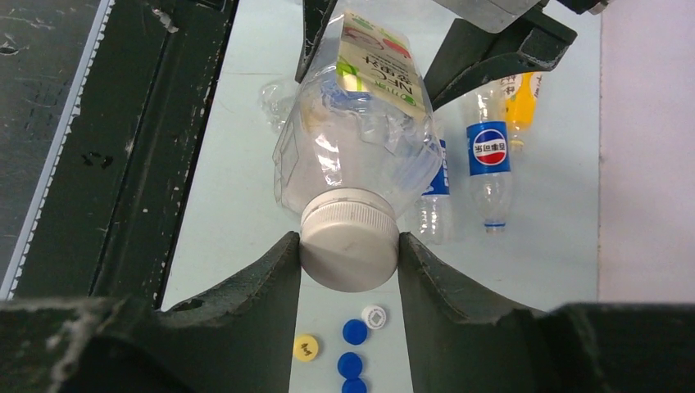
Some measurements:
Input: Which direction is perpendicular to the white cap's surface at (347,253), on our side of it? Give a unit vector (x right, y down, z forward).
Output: (-0.04, 0.48, -0.88)
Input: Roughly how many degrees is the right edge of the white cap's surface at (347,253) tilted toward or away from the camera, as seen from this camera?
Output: toward by 3°
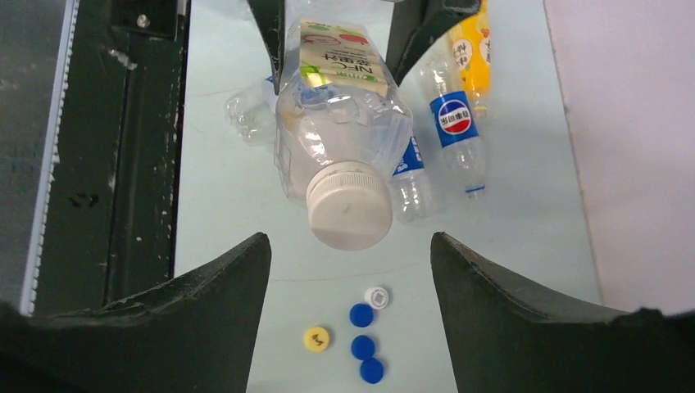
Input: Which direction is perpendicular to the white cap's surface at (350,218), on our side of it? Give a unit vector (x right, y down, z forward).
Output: (0.06, 0.56, -0.82)
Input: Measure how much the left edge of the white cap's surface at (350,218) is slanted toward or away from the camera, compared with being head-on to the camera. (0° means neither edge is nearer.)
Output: toward by 5°
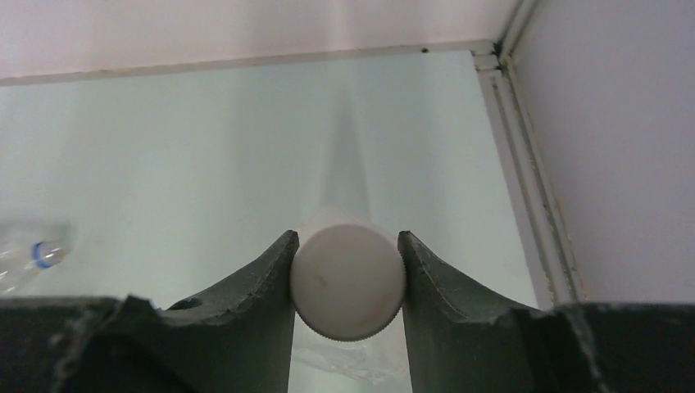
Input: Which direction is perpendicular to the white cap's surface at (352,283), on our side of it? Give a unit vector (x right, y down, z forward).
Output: (0.03, -0.20, -0.98)
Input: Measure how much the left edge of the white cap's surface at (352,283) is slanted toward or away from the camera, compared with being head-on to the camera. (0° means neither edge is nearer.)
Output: toward by 2°
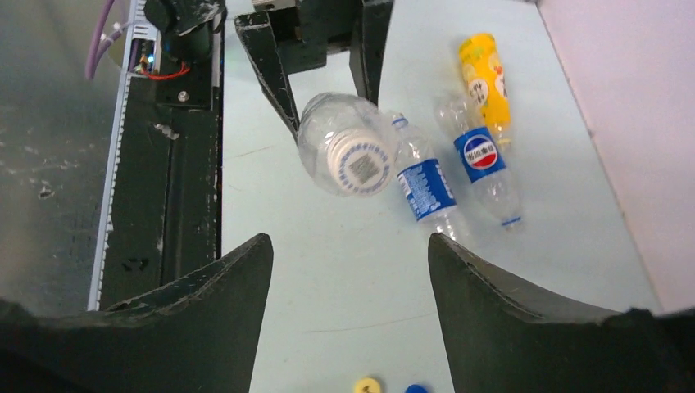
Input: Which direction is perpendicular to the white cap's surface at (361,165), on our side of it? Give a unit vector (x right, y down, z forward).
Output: (0.14, 0.33, -0.94)
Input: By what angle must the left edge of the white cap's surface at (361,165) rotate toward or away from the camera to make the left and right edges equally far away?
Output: turn it away from the camera by 10°
